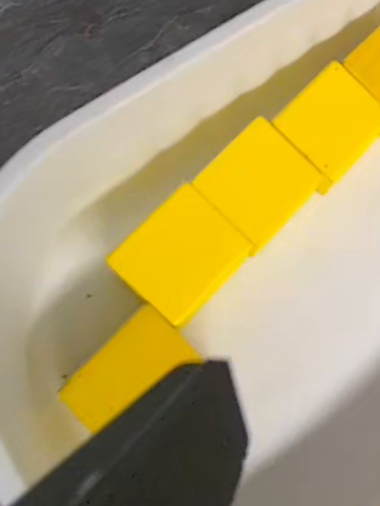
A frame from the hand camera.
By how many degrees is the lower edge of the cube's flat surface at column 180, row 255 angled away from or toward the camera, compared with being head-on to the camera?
8° toward the camera.
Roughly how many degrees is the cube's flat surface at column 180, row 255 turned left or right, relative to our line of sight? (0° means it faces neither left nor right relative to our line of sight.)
4° left.
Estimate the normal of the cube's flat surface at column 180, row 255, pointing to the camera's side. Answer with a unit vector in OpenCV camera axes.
(-0.05, -0.13, -0.99)
